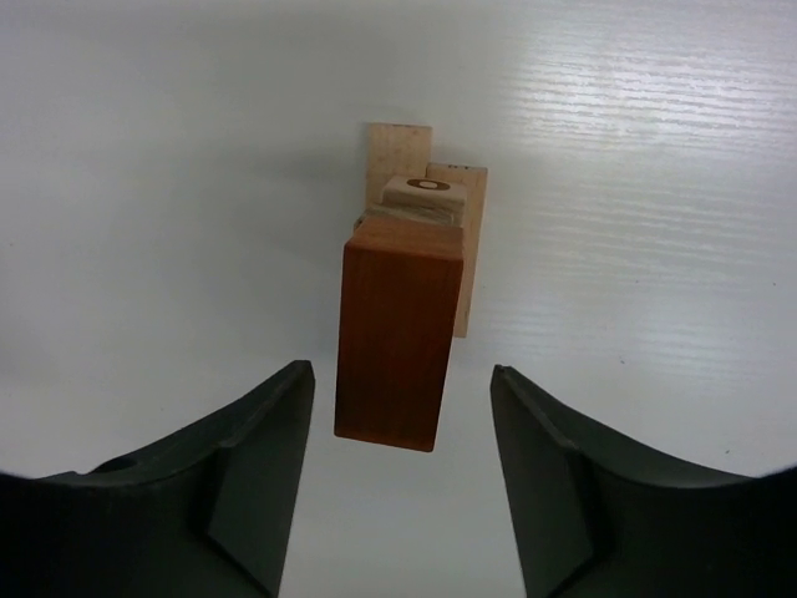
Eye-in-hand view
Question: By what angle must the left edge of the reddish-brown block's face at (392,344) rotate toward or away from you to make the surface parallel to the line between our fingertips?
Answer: Turn it toward me by 6 degrees

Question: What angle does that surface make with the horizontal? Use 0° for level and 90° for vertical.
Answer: 2 degrees

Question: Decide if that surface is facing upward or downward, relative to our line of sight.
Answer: Downward

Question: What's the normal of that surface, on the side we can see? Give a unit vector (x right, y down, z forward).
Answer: (-0.11, 0.39, -0.92)

